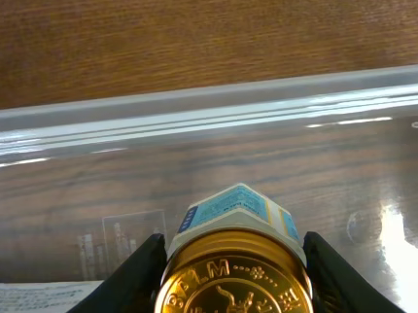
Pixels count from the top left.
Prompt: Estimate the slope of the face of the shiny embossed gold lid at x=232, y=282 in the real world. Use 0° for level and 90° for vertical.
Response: 8°

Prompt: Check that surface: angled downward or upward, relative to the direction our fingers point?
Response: up

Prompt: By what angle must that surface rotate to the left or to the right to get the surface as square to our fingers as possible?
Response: turn it right by 2°

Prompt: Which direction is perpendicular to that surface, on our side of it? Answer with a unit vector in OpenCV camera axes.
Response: [-0.13, 0.03, -0.99]

